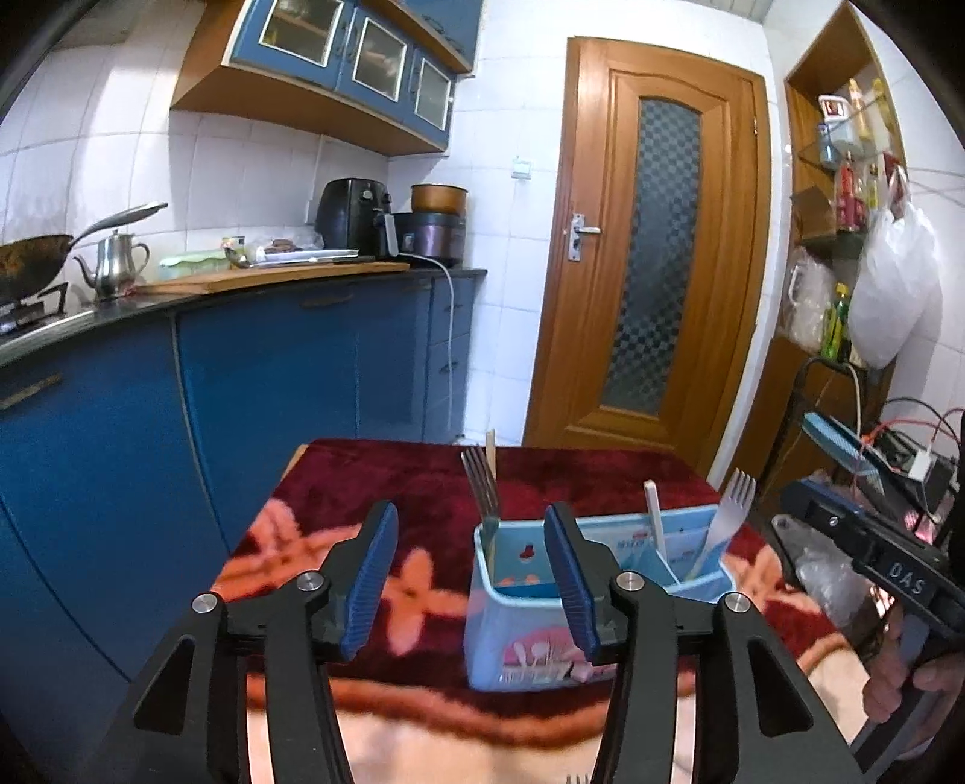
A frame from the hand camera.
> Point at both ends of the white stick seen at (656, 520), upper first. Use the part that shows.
(648, 480) and (663, 561)
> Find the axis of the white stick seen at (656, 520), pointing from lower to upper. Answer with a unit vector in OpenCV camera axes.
x=-0.34, y=-0.94, z=-0.05
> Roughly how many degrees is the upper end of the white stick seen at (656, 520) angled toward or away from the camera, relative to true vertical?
toward the camera by 3°
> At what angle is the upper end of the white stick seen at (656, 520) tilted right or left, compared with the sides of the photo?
left by 11°
